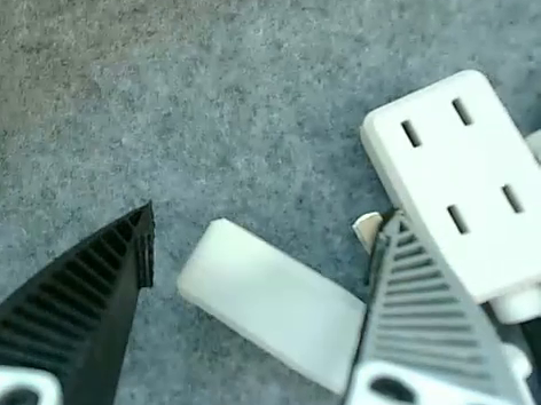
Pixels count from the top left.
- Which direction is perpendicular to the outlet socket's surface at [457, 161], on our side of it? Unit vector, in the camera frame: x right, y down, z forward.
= [-0.11, -0.06, -0.99]
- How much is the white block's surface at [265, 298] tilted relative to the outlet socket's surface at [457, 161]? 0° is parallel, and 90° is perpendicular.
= 5°
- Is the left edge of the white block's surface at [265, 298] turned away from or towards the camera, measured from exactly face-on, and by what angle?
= away by 4°
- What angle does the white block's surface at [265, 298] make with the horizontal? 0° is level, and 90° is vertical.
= 3°
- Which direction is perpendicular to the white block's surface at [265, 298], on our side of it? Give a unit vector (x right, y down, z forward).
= [-0.05, -0.12, -0.99]
